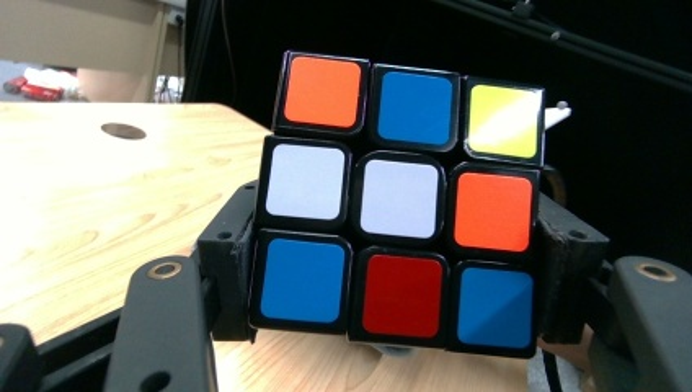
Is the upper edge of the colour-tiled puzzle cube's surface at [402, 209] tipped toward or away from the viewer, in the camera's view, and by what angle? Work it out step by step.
Normal (right, down, forward): x=-0.01, y=-0.10, z=-0.99
Result: away from the viewer by 4°

